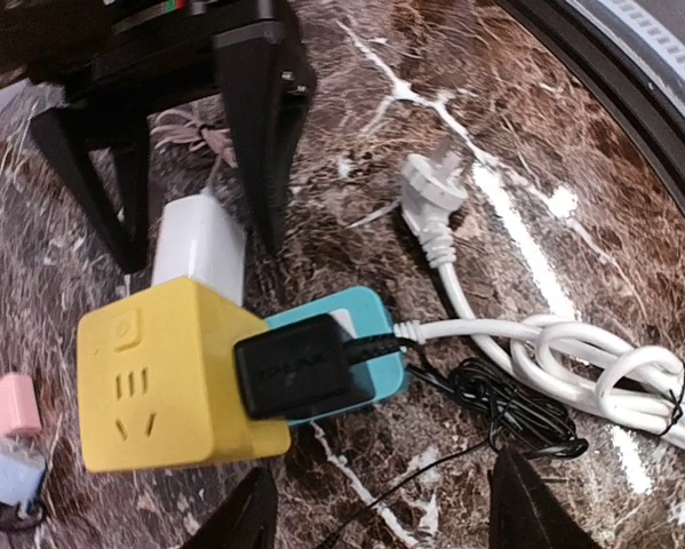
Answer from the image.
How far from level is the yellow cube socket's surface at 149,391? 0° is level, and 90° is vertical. 4°
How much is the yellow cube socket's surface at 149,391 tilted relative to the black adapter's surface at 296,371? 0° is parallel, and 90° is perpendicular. 3°
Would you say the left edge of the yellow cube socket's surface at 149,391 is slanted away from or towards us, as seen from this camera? Away from us
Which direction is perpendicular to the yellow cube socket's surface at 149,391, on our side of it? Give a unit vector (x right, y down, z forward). (-0.25, -0.35, -0.90)
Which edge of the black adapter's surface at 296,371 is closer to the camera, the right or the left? The right edge
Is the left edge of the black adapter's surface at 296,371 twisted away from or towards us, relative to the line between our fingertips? Away from us
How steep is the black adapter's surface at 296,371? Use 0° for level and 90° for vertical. 3°
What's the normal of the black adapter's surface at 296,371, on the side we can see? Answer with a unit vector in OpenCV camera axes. (-0.21, -0.34, -0.92)
